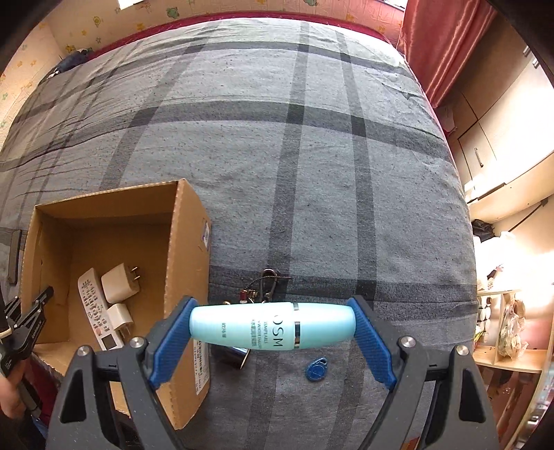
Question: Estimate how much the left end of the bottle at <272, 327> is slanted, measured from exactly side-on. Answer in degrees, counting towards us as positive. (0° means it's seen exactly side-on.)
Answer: 0

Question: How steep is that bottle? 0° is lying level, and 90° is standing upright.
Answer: 1°.

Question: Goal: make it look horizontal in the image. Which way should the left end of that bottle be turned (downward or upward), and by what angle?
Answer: 0°.

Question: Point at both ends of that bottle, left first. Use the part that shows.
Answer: <189, 323> and <355, 322>

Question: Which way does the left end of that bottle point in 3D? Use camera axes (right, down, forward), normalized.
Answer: x=-1.00, y=0.01, z=-0.02

